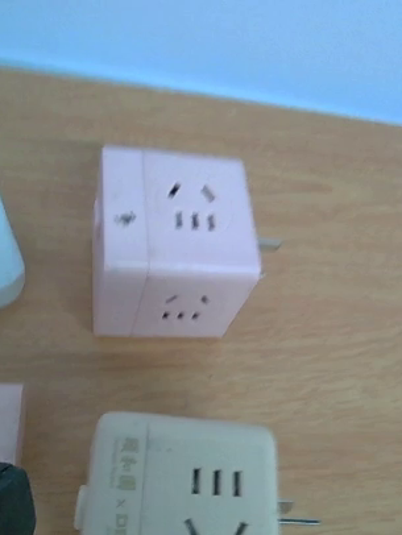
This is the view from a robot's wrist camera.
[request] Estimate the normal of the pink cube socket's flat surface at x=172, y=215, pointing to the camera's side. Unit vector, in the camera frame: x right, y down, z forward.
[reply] (0.23, -0.52, -0.82)
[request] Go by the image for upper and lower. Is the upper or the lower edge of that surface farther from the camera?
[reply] the upper edge
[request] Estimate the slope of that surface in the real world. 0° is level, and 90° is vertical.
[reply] 1 degree
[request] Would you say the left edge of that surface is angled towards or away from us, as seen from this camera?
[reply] towards us
